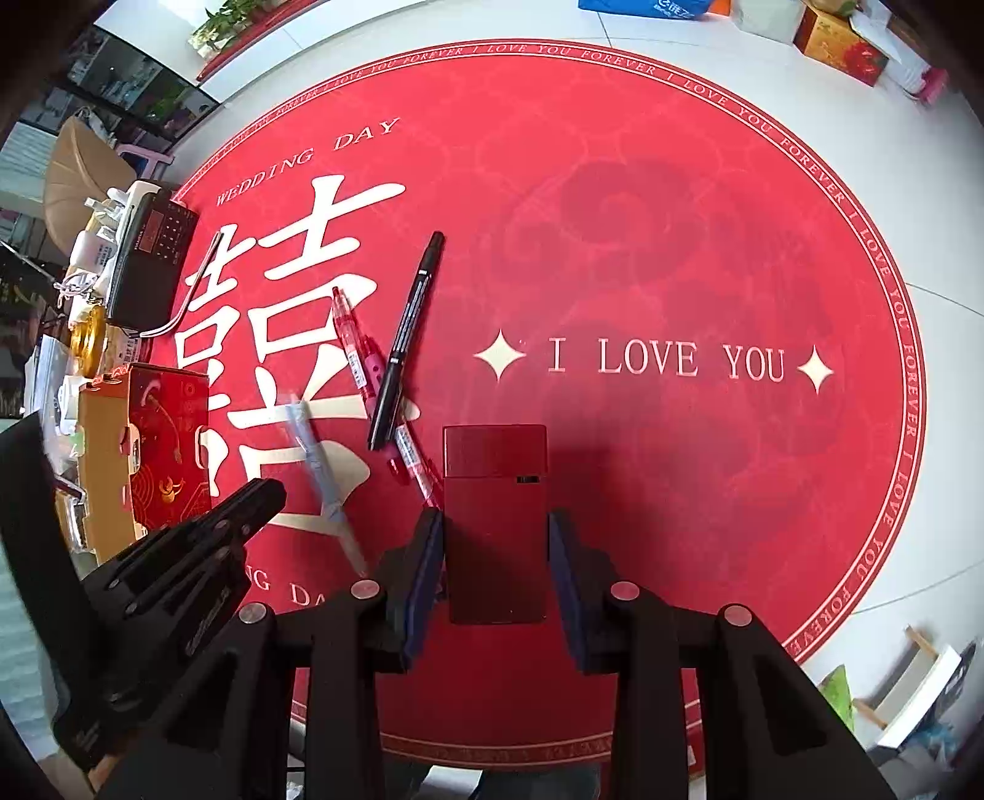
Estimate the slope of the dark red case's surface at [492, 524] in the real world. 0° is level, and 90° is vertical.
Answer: 13 degrees
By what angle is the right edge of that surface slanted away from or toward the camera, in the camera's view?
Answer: toward by 1 degree
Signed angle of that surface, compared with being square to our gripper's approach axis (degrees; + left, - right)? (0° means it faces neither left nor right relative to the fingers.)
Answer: 1
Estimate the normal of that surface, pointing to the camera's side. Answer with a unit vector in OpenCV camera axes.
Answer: x=-0.02, y=-0.07, z=-1.00
